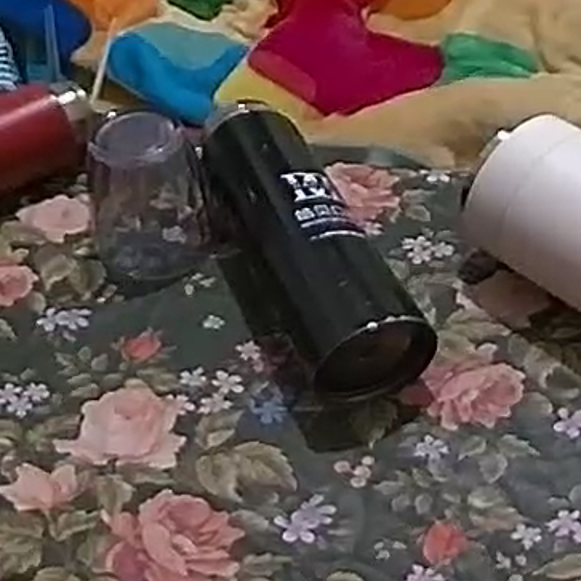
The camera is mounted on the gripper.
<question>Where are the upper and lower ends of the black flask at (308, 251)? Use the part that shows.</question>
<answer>(231, 104) and (389, 394)</answer>
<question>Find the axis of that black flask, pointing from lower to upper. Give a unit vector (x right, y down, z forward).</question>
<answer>x=-0.33, y=-0.70, z=0.63</answer>
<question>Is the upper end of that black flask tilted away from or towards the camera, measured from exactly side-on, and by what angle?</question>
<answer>away by 42 degrees</answer>
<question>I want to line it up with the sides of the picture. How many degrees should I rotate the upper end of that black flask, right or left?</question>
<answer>turn it right by 29 degrees</answer>
